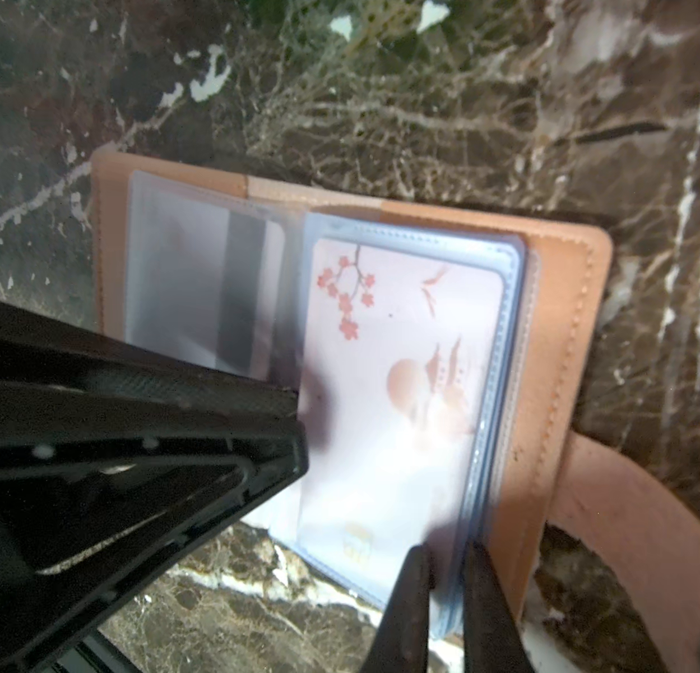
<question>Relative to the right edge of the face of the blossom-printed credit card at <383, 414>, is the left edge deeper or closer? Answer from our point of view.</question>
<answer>Deeper.</answer>
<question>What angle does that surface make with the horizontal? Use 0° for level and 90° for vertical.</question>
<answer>4 degrees.</answer>
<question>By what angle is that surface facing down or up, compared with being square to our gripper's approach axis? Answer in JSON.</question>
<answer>{"direction": "up", "degrees": 22}</answer>
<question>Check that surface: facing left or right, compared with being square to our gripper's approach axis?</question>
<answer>Left.</answer>
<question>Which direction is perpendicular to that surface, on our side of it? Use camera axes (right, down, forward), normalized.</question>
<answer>[-0.58, 0.05, -0.81]</answer>
